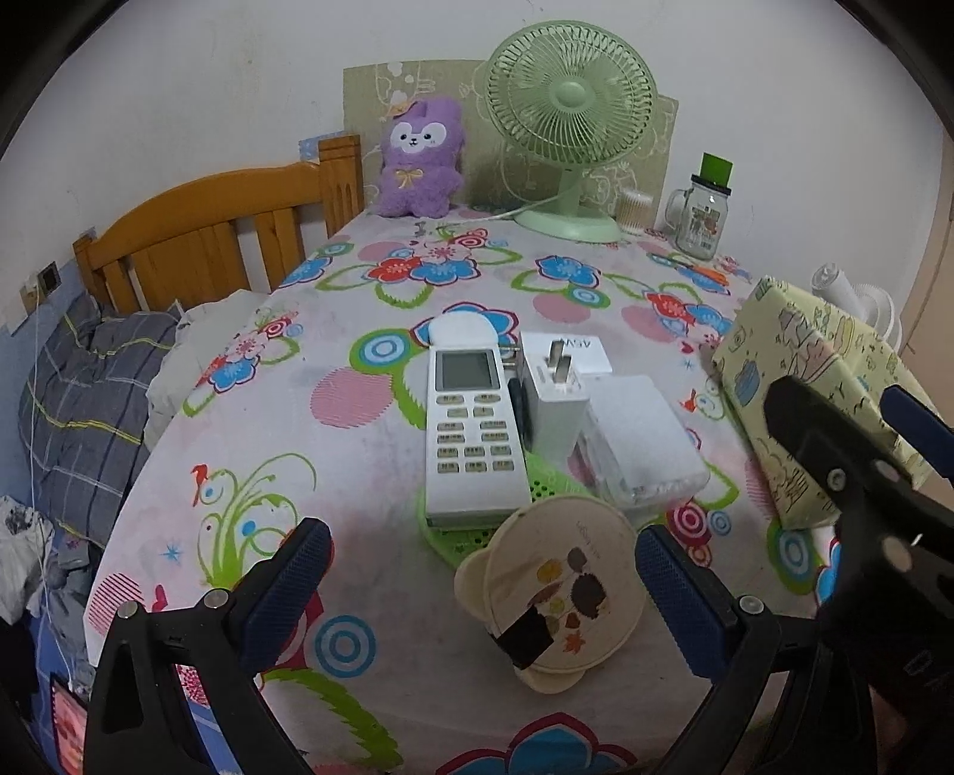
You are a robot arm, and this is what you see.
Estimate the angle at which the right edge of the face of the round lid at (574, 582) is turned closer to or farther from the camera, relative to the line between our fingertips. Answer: 14 deg farther
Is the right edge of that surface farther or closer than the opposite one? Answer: Farther
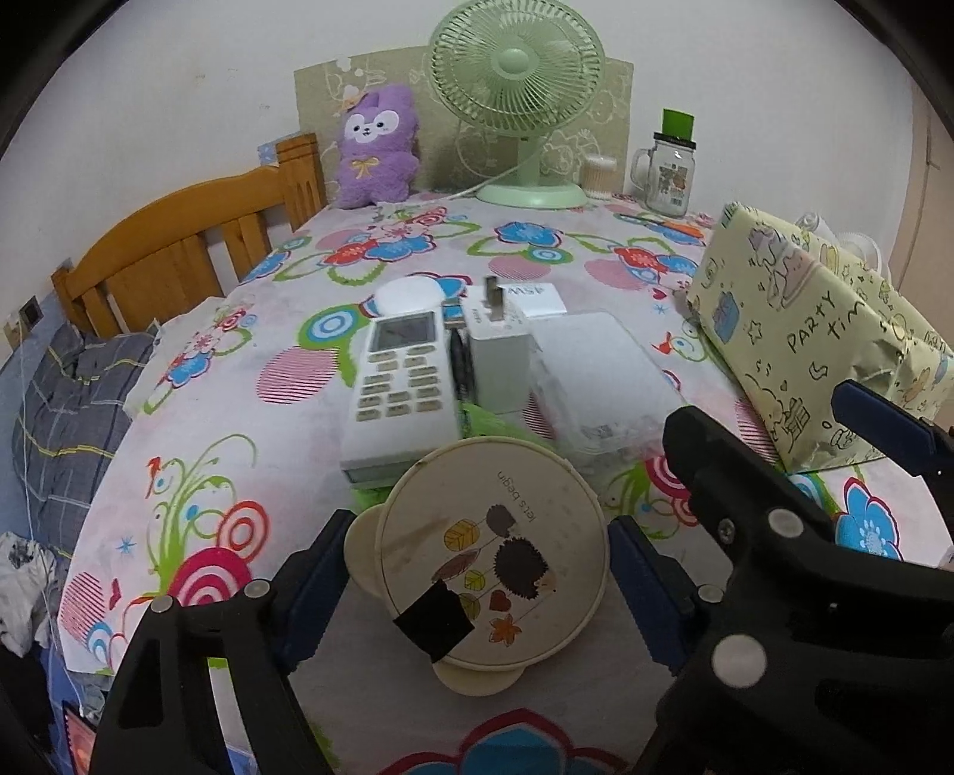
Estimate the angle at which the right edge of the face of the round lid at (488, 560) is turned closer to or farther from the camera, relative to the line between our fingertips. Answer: 7 deg farther
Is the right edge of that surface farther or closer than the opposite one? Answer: Farther
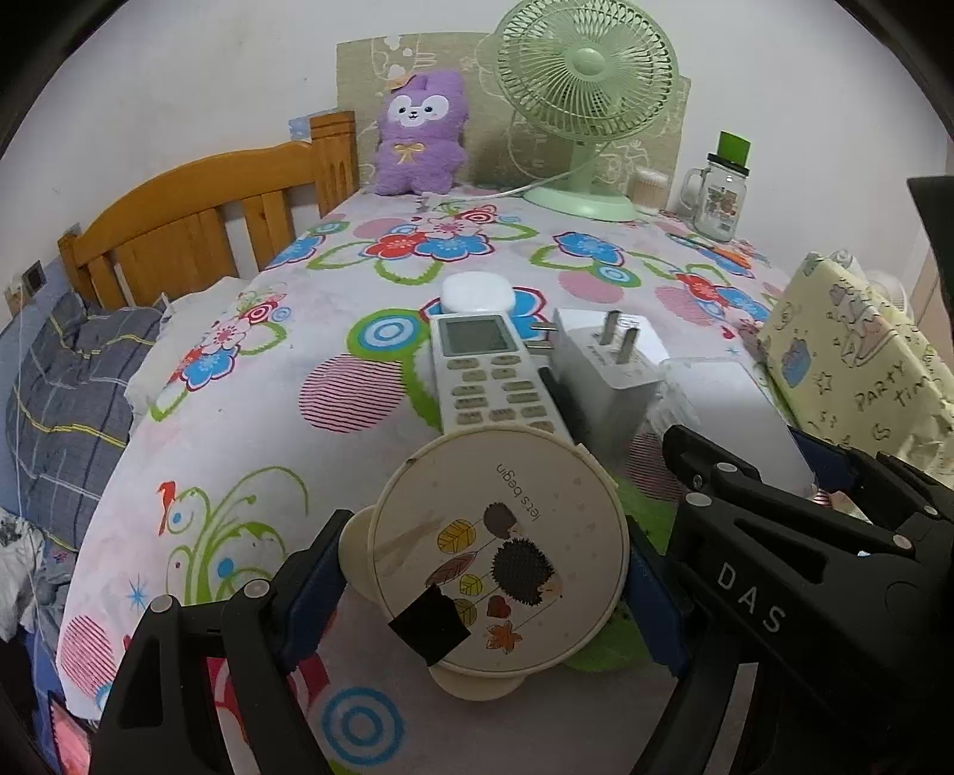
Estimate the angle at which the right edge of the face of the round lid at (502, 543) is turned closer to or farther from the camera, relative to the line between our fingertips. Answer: 1 deg closer
